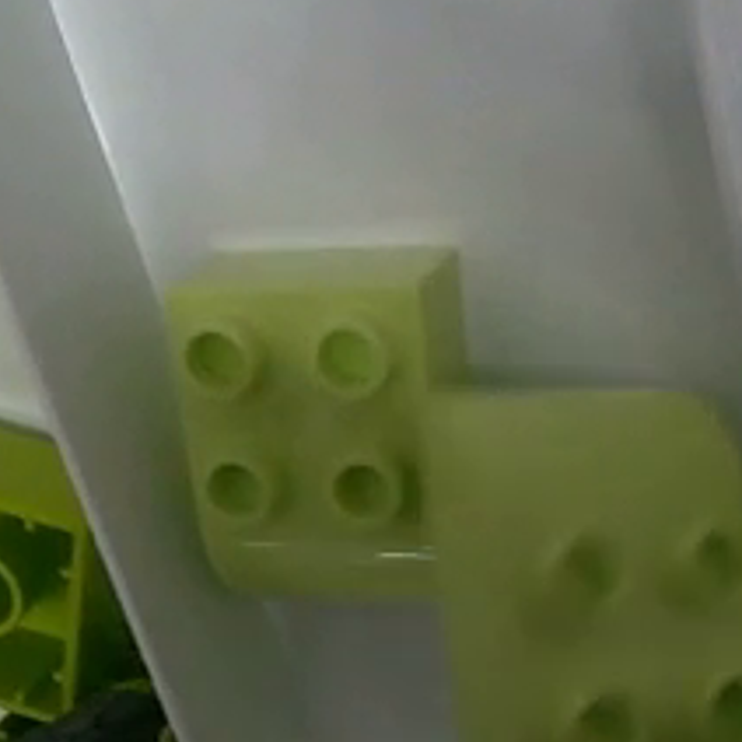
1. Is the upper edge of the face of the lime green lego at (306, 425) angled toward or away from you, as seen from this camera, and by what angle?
21 deg toward.
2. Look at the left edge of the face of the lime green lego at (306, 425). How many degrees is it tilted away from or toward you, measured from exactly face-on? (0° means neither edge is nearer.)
14 deg away.
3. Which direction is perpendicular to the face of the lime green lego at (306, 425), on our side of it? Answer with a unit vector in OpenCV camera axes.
(-0.19, 0.32, -0.93)
